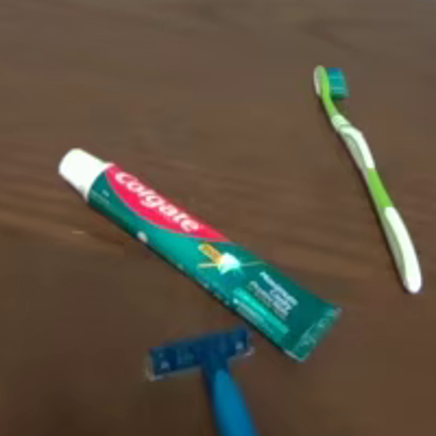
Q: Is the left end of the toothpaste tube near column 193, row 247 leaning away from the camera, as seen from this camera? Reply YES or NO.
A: YES
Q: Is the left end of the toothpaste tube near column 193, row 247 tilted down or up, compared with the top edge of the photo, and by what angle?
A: 35 deg up
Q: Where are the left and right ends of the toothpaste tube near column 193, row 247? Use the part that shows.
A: column 65, row 157 and column 325, row 337
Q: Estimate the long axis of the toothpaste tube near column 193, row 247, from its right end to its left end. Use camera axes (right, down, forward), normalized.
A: (-0.79, -0.52, 0.32)
